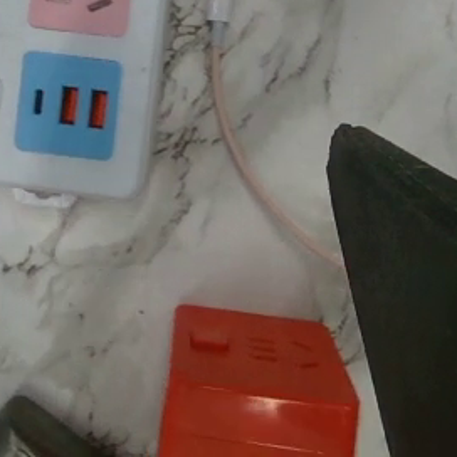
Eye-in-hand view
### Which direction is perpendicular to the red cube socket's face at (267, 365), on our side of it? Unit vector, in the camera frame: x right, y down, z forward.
[0.14, -0.95, -0.27]

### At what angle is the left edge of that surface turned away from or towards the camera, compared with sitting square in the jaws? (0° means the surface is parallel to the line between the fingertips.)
7° towards

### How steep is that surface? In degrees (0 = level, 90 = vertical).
90°

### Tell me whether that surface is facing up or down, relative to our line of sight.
Up

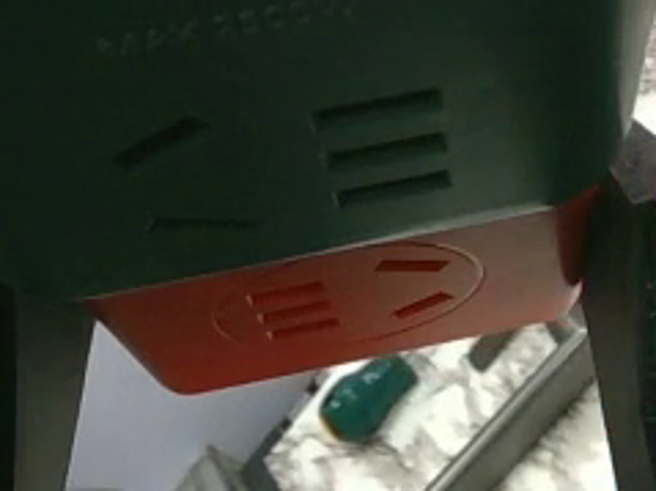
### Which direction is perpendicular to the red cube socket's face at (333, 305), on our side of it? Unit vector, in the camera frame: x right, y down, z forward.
[0.13, 0.92, -0.37]

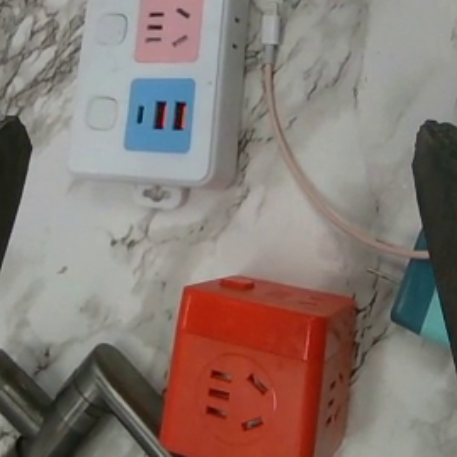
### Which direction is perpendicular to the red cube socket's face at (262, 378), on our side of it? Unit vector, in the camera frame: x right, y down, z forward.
[-0.38, 0.03, -0.93]

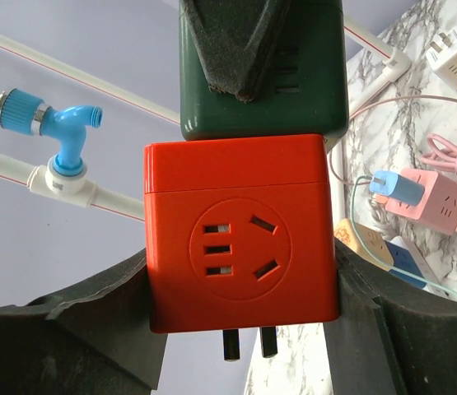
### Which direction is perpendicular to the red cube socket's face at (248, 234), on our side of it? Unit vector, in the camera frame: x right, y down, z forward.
[-0.08, -0.05, -1.00]

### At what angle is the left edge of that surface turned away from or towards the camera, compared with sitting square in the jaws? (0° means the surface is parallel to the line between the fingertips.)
2° towards

